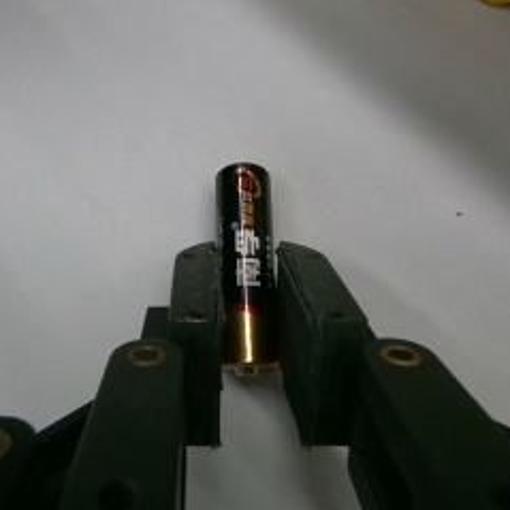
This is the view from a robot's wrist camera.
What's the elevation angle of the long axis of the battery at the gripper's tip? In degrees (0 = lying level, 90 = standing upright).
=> 1 degree
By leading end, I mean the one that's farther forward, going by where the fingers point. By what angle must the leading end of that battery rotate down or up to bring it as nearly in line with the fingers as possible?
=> Turn it 48 degrees down
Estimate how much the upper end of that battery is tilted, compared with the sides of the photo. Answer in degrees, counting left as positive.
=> 0
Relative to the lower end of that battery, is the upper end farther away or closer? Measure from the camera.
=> Farther away
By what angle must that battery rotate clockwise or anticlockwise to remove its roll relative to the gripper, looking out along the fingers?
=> Turn it 2 degrees anticlockwise
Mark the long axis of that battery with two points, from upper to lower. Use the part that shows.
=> x=245, y=163 and x=247, y=374
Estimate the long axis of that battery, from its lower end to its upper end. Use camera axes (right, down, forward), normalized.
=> (-0.01, -0.91, 0.40)
